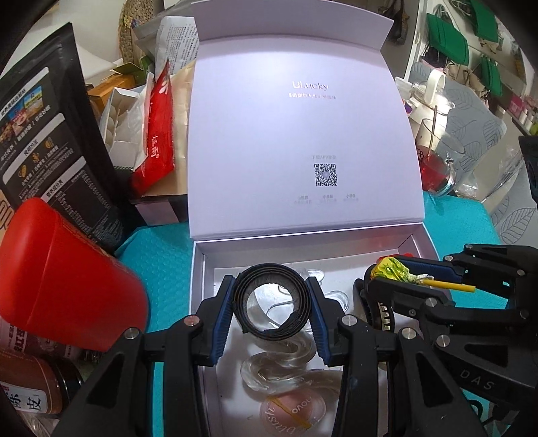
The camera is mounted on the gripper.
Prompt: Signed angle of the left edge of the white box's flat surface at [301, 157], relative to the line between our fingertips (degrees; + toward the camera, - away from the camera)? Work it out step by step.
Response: Normal (right, down, forward): [0.06, -0.02, -1.00]
Line between the fingertips: [1.00, 0.01, 0.02]
Result: 2

